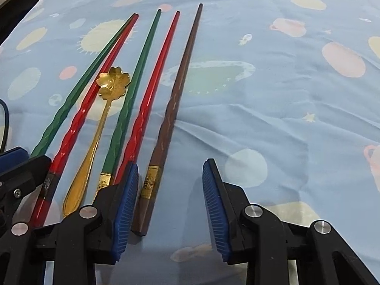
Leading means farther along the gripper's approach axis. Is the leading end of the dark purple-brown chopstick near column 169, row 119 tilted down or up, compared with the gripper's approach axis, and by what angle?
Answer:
Up by 37°
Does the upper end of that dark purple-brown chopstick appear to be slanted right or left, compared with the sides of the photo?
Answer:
Right
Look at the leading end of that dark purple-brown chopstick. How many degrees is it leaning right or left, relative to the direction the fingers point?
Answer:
Right by 15°
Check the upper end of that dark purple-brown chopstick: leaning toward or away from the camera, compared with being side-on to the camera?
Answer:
Away from the camera
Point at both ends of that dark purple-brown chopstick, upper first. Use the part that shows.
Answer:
column 201, row 3 and column 137, row 235
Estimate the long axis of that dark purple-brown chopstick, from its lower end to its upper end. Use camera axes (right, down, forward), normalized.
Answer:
(0.17, -0.85, 0.51)
